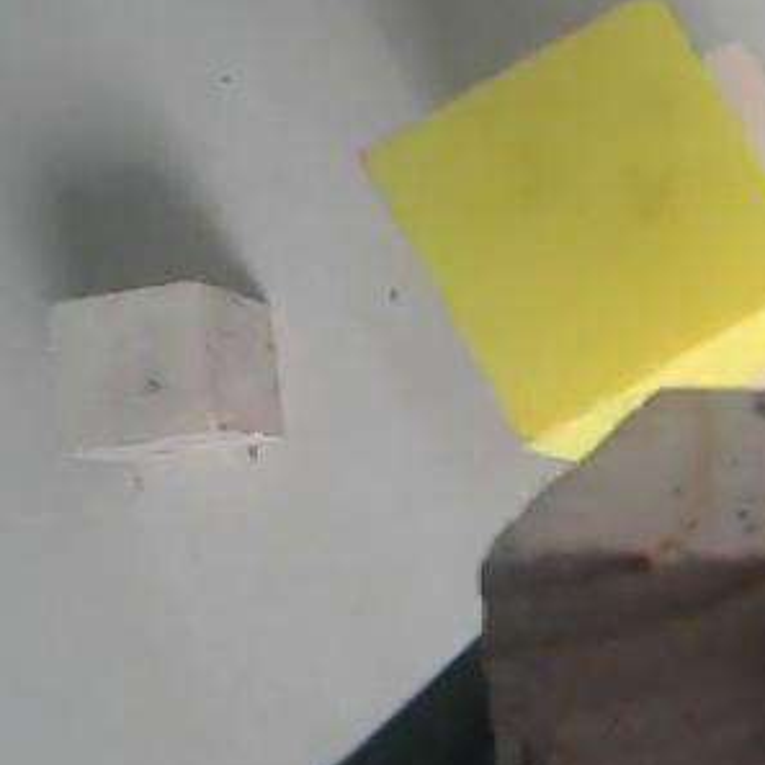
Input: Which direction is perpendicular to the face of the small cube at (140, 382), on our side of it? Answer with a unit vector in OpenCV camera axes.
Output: x=-0.34, y=-0.11, z=-0.93
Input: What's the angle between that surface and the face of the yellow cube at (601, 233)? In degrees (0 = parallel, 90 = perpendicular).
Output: 1°.
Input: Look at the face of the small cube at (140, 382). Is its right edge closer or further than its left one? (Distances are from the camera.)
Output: Closer.
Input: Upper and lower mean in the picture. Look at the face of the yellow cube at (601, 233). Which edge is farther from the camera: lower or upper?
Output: Upper.
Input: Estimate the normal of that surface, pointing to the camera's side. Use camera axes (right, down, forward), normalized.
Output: x=-0.34, y=-0.10, z=-0.93
